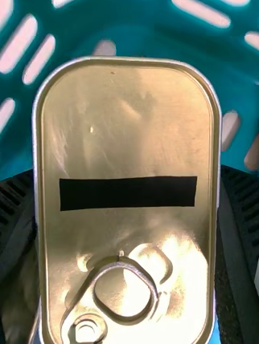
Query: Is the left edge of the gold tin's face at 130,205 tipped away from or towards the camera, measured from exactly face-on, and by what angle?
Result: towards the camera by 3°
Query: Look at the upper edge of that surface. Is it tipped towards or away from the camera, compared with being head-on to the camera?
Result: towards the camera
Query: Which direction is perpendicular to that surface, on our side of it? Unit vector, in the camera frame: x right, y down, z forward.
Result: (0.04, 0.09, -1.00)
